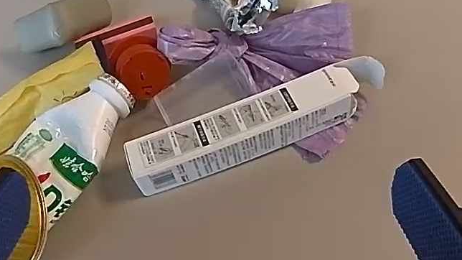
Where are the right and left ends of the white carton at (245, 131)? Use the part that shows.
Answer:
(358, 83) and (131, 174)
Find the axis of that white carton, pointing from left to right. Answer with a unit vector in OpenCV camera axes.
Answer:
(0.92, -0.37, 0.10)
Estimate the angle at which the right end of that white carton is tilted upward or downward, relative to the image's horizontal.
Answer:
22 degrees up
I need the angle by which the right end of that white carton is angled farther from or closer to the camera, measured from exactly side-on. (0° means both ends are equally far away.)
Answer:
8 degrees farther
